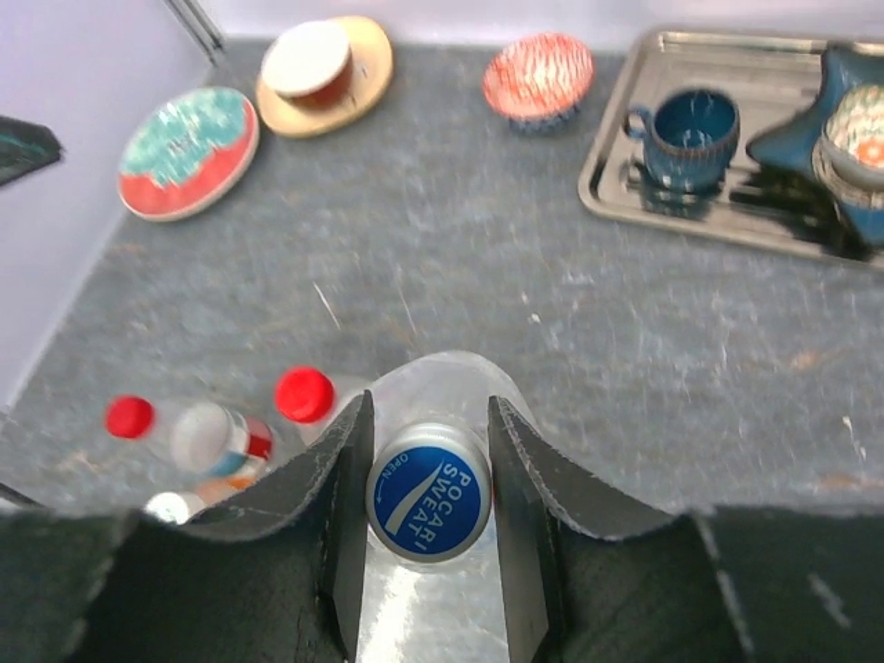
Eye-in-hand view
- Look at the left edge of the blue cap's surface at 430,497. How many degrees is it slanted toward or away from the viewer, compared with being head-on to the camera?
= 2 deg away
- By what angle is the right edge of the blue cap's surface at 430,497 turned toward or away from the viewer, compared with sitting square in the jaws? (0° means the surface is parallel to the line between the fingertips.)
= 1 deg toward
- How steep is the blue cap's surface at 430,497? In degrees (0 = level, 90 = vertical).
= 23 deg
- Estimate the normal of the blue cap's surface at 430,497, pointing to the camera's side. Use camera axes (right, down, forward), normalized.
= (-0.01, -0.09, -1.00)
